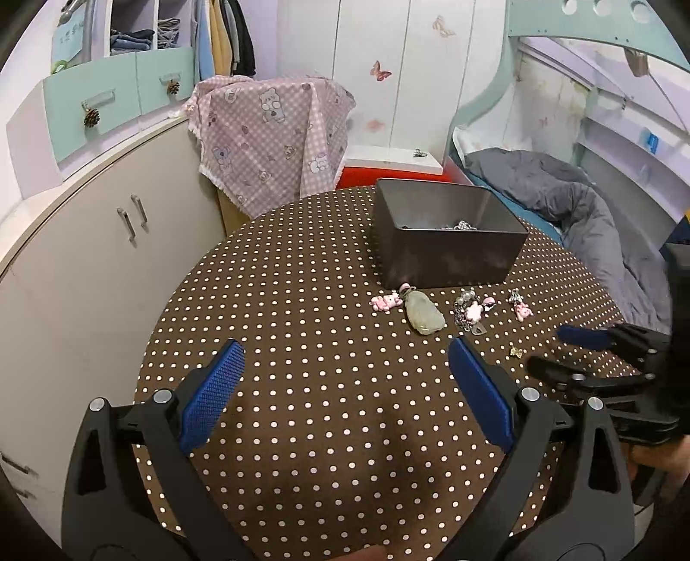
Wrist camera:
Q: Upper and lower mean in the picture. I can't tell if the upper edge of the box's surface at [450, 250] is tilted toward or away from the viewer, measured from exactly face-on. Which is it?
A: Toward the viewer
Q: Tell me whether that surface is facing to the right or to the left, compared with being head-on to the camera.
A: To the right
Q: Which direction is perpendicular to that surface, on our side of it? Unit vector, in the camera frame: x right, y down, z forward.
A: (0.09, 0.72, -0.69)
